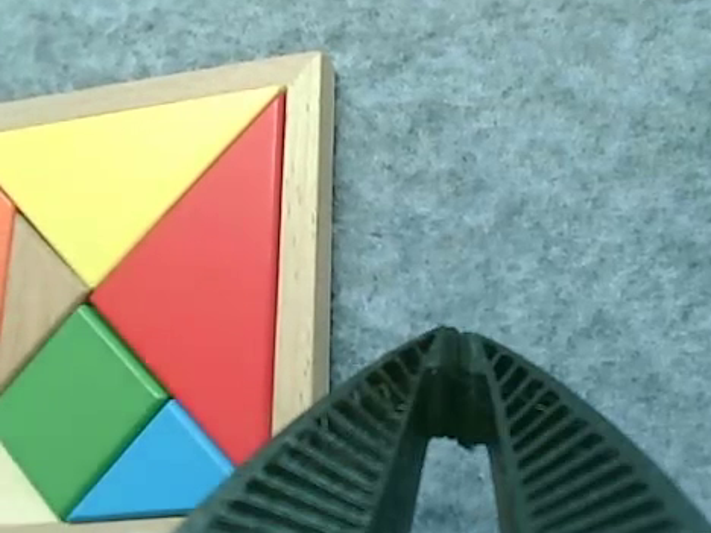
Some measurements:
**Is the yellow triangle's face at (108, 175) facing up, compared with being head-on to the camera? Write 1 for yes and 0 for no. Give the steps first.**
Normal (right, down, forward): [-0.38, -0.25, -0.89]
Result: 1

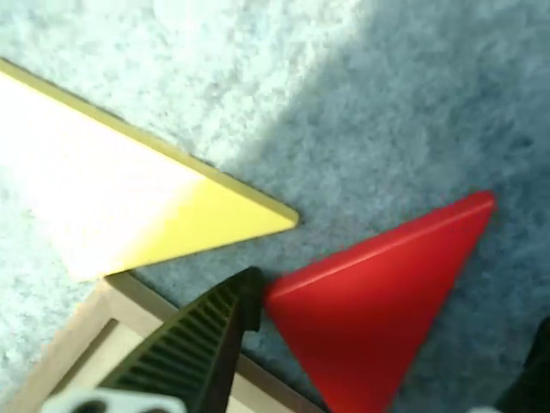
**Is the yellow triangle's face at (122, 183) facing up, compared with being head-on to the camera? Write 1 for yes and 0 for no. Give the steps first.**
Normal (right, down, forward): [-0.12, 0.35, -0.93]
Result: 0

